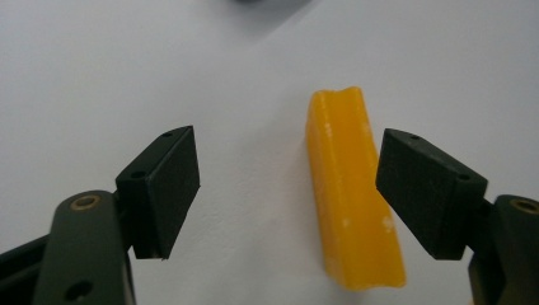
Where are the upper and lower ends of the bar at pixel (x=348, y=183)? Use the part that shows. (x=332, y=88) and (x=365, y=289)
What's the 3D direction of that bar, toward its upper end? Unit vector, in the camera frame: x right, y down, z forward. (-0.09, -0.96, 0.27)
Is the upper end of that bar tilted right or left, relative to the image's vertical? left
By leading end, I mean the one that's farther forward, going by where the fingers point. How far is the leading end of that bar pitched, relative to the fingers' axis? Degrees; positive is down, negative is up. -57
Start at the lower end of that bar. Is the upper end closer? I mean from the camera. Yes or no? no
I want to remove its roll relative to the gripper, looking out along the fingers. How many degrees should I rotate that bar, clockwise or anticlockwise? turn it 6° clockwise
